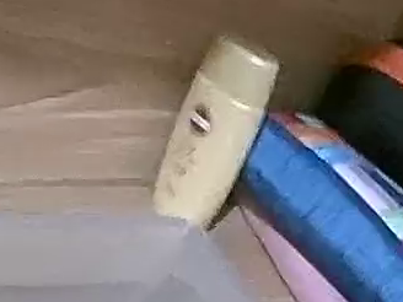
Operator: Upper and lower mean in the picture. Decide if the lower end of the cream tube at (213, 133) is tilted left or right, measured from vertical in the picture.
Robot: Left
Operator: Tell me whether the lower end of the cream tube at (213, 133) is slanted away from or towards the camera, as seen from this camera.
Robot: Away
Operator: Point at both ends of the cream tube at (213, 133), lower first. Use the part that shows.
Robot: (176, 223) and (250, 43)
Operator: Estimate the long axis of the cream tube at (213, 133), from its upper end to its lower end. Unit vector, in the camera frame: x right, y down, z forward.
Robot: [-0.36, 0.85, 0.38]
